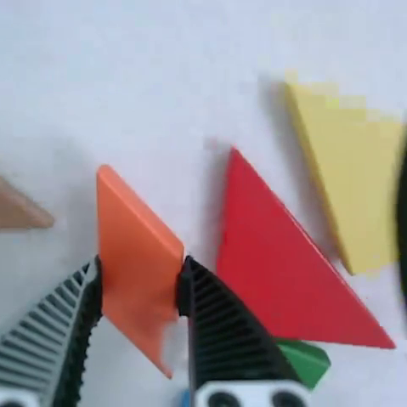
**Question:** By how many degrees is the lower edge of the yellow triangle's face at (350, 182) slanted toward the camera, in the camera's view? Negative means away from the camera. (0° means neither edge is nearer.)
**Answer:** -21

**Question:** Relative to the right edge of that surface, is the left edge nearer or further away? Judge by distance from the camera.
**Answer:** Nearer

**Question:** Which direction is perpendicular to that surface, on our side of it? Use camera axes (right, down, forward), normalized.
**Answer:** (0.14, 0.37, -0.92)

